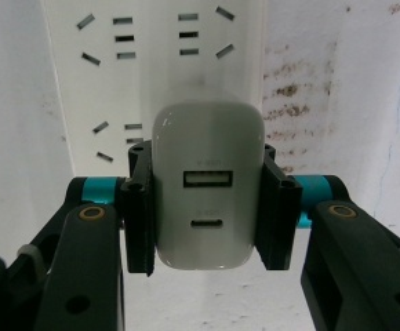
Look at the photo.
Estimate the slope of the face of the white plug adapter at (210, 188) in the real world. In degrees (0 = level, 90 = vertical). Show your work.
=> Normal (right, down, forward): x=0.07, y=0.26, z=-0.96
Up: x=0.11, y=0.38, z=-0.92
Result: 7 deg
